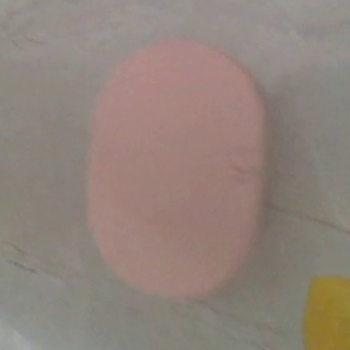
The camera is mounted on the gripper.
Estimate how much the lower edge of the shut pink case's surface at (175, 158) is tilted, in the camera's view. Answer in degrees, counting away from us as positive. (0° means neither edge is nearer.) 6
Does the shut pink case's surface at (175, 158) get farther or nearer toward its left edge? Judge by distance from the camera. farther
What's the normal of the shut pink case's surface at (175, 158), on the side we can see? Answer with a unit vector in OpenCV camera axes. x=-0.18, y=0.13, z=-0.97
